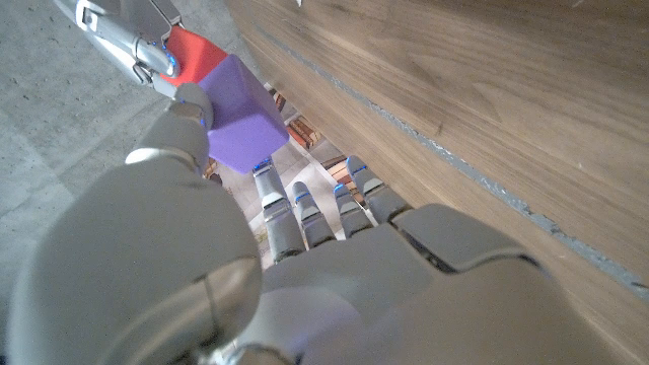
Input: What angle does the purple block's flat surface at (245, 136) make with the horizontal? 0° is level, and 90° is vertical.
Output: 72 degrees
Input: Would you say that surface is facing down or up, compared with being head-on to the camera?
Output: Down
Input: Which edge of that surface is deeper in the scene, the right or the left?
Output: Right
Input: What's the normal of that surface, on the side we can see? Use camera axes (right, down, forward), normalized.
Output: x=0.32, y=0.79, z=-0.52
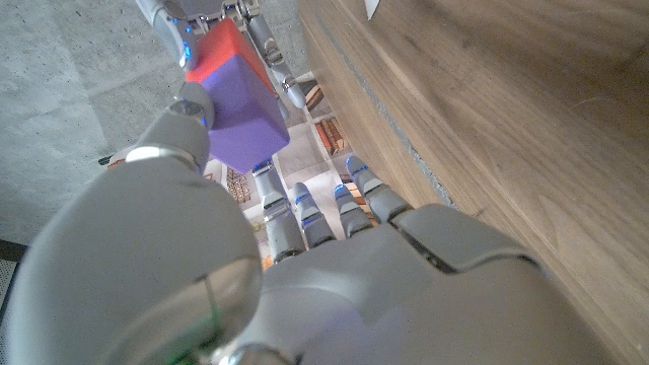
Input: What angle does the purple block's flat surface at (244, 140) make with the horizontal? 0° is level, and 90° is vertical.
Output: 87 degrees
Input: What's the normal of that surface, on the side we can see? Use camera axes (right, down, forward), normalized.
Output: x=0.27, y=0.73, z=-0.63
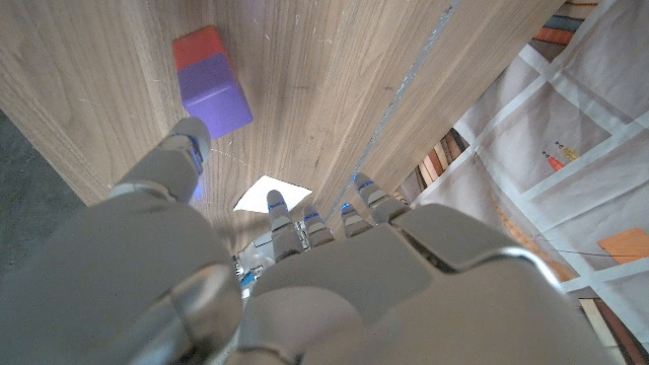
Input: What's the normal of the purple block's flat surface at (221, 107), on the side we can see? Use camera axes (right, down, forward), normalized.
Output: x=0.43, y=0.75, z=-0.50
